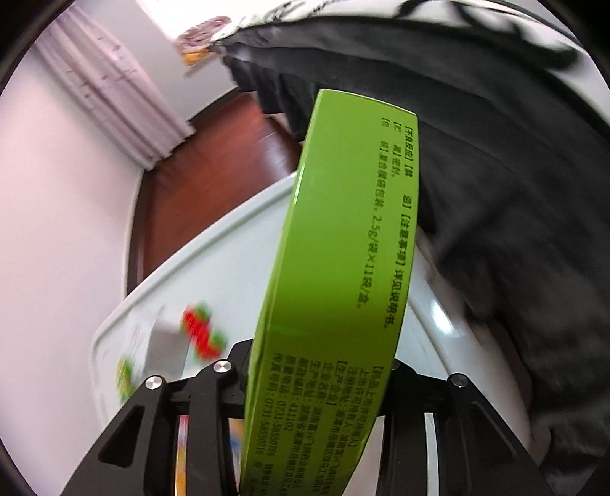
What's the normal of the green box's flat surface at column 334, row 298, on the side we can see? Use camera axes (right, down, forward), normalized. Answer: x=0.01, y=-0.14, z=-0.99
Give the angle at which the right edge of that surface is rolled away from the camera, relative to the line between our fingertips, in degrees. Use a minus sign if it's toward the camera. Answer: 1
